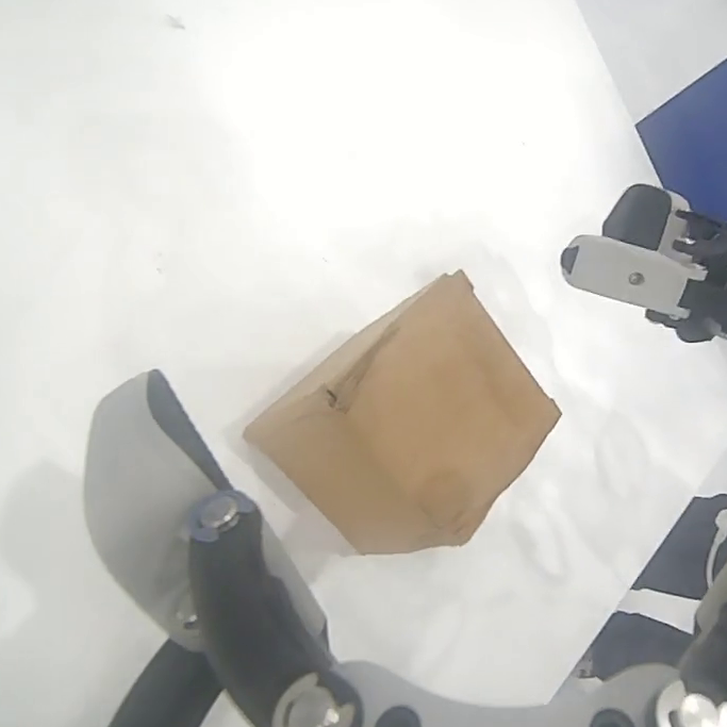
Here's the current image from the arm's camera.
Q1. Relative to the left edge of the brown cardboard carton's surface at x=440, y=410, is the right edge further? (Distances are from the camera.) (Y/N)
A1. Y

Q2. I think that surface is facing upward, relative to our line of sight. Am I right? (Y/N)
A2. Y

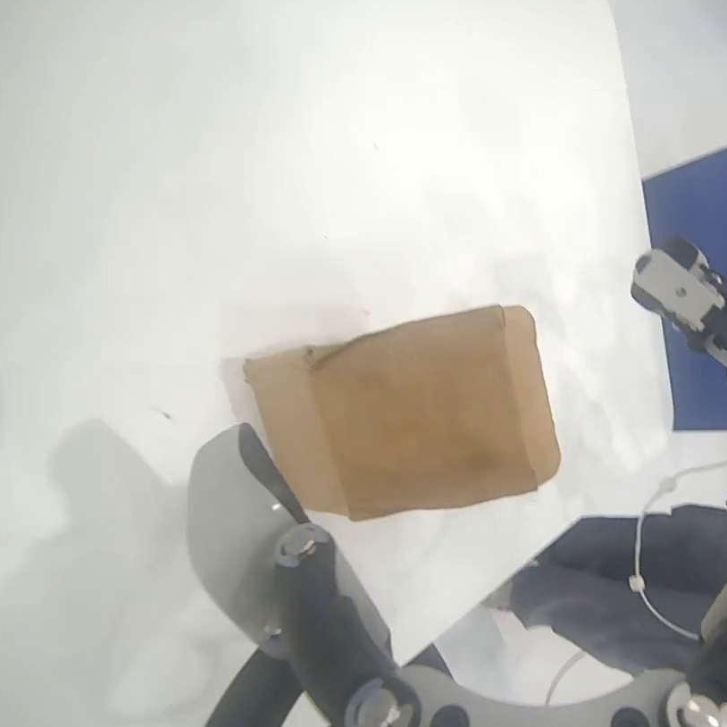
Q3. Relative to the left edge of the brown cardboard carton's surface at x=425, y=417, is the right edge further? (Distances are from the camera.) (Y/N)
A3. N

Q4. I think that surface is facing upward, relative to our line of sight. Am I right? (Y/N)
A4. N

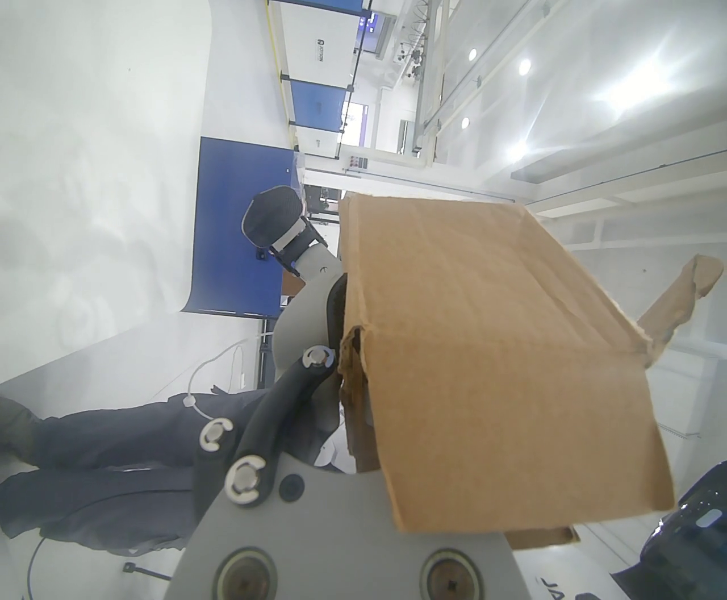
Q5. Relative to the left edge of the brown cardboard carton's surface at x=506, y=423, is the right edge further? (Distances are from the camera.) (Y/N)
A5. Y

